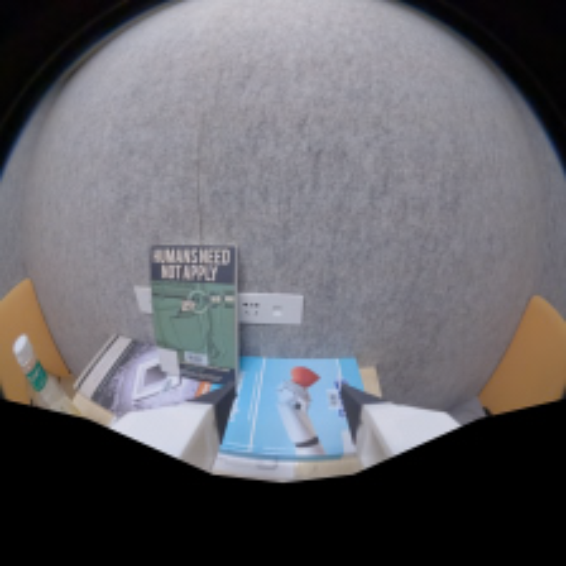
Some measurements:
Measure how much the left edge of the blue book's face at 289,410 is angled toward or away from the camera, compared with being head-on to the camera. Toward the camera by 2 degrees
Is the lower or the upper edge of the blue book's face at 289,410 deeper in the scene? The upper edge
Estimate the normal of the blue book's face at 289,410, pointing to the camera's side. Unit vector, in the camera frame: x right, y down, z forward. (0.01, -0.91, -0.41)
